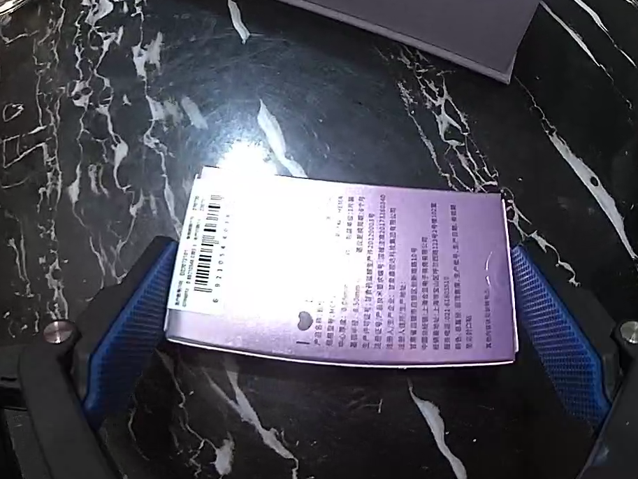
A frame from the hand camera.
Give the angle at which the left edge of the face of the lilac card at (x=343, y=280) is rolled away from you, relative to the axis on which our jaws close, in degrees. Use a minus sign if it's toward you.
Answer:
-1
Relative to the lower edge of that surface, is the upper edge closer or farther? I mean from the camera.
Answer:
Farther
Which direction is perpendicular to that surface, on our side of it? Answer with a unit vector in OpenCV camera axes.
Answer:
(-0.01, -0.33, -0.94)
